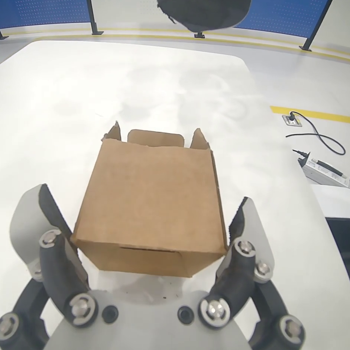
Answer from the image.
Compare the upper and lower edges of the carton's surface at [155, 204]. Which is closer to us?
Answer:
the lower edge
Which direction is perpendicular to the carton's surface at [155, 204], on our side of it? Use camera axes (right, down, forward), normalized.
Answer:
[0.15, -0.63, -0.76]
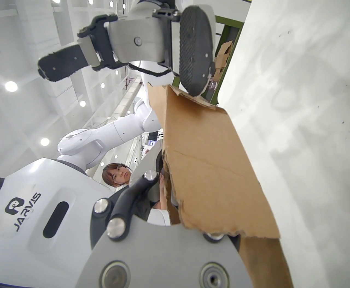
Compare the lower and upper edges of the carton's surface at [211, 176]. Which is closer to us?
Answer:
the lower edge
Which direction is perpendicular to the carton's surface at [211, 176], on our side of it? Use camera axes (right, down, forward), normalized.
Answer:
[0.28, -0.57, -0.78]
